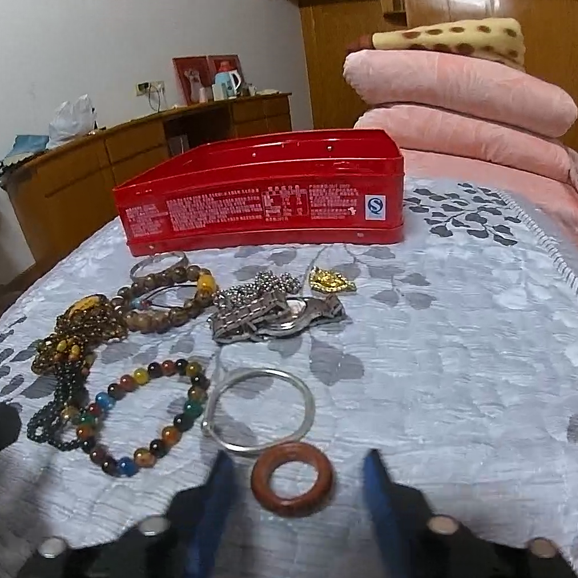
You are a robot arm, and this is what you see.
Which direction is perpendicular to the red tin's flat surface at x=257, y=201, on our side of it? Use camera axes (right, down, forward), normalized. (-0.18, 0.52, -0.84)
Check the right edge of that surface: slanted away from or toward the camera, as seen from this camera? toward
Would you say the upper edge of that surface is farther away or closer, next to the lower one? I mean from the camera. closer
